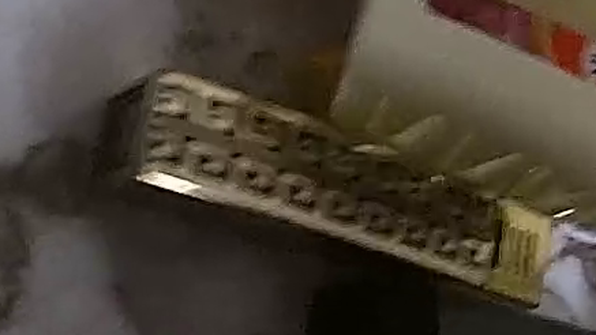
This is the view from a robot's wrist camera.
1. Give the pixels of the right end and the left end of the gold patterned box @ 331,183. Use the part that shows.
547,265 and 107,108
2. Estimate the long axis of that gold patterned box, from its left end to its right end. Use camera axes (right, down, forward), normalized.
[0.83, 0.27, 0.49]
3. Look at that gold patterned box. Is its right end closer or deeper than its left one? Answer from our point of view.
Deeper
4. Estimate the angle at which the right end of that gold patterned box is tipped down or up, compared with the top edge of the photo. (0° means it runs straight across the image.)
Down by 20 degrees
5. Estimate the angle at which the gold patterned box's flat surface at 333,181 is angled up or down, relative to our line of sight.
Up by 8 degrees
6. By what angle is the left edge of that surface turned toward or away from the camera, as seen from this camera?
Toward by 35 degrees
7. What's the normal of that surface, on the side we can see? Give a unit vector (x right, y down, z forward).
[0.53, -0.12, -0.84]
